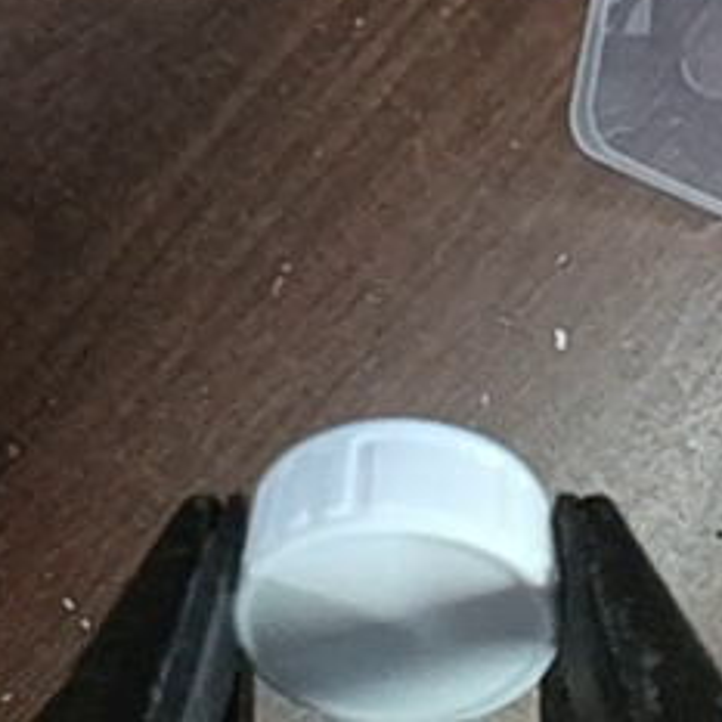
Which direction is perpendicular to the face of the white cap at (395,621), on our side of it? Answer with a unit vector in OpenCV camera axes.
(-0.04, 0.56, -0.83)
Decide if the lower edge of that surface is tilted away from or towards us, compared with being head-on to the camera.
away
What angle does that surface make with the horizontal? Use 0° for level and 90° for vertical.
37 degrees
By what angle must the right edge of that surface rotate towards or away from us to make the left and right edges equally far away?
turn it away from us by 1 degree
